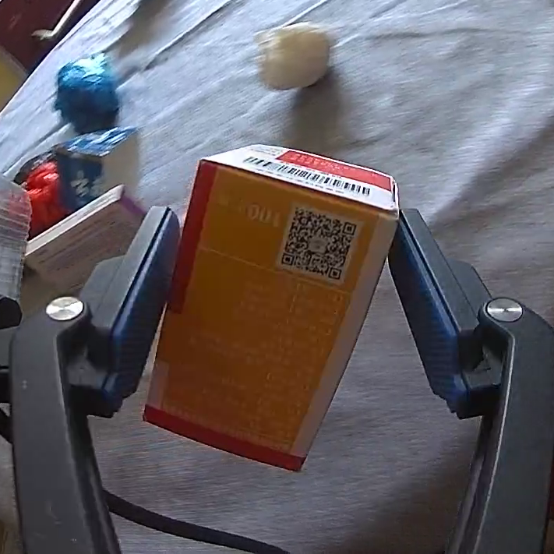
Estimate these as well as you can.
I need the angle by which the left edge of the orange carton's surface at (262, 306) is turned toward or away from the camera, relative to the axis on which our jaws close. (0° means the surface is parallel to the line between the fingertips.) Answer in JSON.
{"direction": "away", "degrees": 9}
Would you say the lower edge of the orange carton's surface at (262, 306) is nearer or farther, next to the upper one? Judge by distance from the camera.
Farther.
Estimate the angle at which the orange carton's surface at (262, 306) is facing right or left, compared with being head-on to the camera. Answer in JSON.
{"direction": "left", "degrees": 12}
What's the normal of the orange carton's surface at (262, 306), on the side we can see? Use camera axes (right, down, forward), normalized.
(-0.16, 0.32, -0.93)
